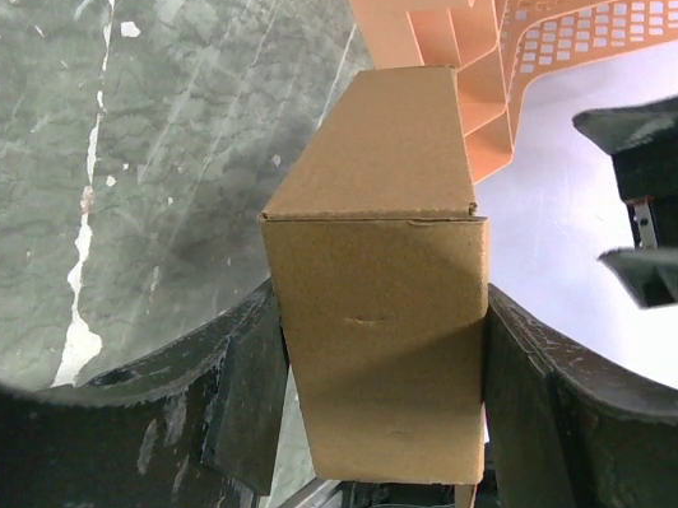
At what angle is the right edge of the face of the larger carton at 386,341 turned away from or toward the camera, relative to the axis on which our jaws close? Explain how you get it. Normal (right, down, forward): [-0.18, 0.50, -0.85]
Line between the fingertips: [0.99, 0.00, -0.13]
Result: toward the camera by 4 degrees
